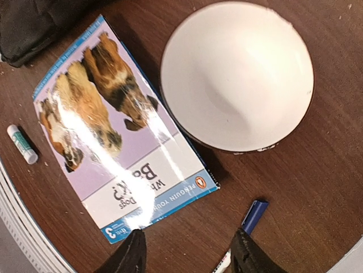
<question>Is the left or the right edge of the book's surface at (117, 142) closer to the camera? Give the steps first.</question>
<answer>Normal (right, down, forward): x=-0.18, y=0.08, z=-0.98
Result: Right.</answer>
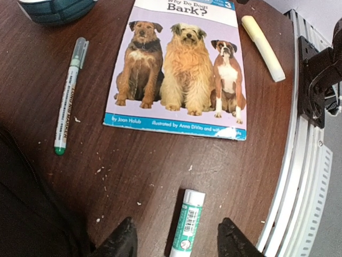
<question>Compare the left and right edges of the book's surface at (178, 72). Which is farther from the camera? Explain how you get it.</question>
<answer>Normal (right, down, forward): x=0.13, y=-0.22, z=-0.97
Result: Right.</answer>
